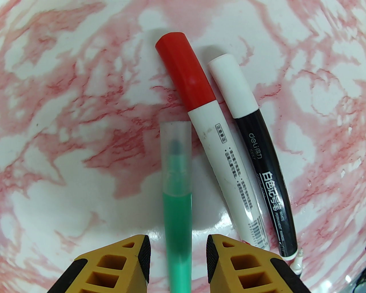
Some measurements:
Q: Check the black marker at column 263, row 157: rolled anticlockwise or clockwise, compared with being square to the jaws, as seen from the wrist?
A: Anticlockwise
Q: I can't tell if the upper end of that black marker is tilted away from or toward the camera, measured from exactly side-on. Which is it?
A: Toward
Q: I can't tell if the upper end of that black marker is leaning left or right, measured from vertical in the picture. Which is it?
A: Left
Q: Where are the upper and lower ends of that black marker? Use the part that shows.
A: column 218, row 57 and column 290, row 260
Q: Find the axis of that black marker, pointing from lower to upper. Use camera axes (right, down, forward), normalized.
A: [-0.44, -0.89, -0.13]
